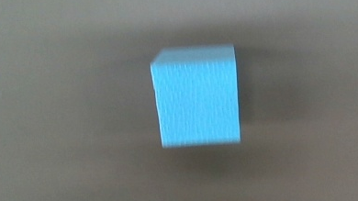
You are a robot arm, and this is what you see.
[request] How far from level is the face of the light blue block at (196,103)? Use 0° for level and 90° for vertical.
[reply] 1 degree
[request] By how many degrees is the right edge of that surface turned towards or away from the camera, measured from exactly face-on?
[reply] towards the camera by 3 degrees
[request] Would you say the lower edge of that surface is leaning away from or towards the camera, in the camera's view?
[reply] away from the camera
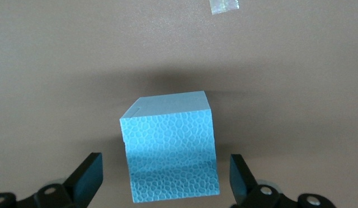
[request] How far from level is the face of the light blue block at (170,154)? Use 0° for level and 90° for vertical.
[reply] 3 degrees
